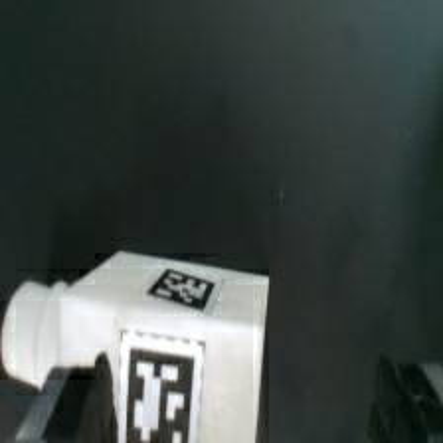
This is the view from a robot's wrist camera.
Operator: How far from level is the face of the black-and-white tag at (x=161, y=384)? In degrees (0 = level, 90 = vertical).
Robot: 0°.
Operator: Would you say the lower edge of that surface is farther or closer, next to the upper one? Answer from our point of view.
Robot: Farther.
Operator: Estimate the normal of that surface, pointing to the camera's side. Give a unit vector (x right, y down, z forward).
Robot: [0.06, 0.19, -0.98]
